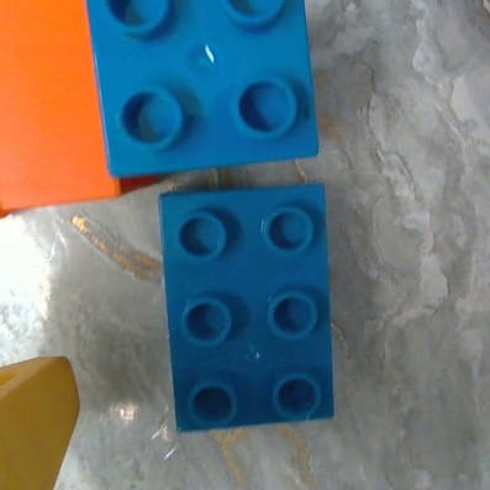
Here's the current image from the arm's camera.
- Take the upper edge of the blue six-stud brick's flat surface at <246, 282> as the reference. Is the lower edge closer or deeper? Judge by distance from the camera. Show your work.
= Normal (right, down, forward): (-0.02, 0.18, -0.98)
Result: deeper
